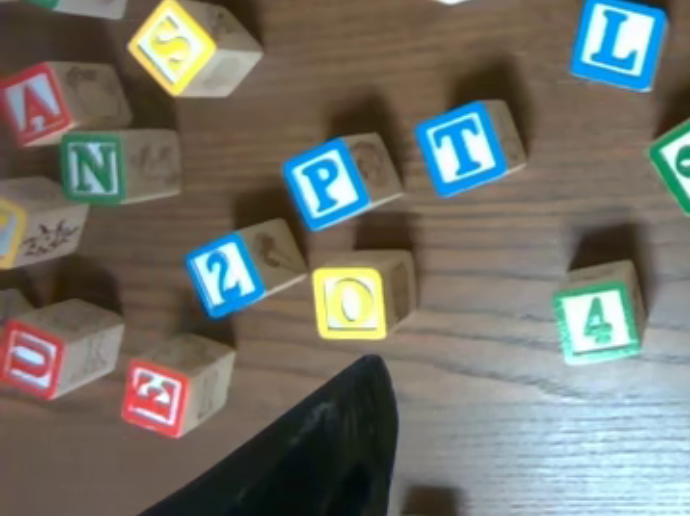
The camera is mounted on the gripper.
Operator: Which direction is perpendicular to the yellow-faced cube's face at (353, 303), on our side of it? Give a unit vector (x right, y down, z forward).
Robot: (-0.49, 0.25, -0.83)
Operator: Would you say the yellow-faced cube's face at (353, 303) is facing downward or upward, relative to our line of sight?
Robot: Downward.
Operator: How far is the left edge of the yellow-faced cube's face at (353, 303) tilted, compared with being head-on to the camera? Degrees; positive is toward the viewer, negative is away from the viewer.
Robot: -30
